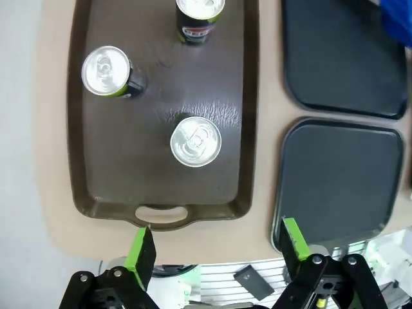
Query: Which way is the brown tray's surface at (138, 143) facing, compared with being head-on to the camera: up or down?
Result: Down
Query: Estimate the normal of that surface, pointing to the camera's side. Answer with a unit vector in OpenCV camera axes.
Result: (0.11, 0.20, -0.97)
